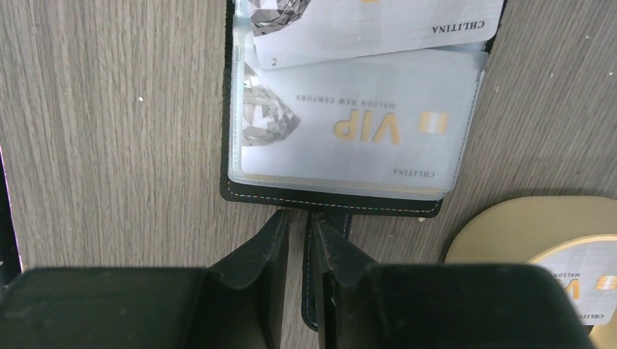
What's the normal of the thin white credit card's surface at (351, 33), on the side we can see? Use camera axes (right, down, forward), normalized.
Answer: [0.07, 0.26, -0.96]
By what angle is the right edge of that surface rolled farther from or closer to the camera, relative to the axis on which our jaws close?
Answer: farther by 3°
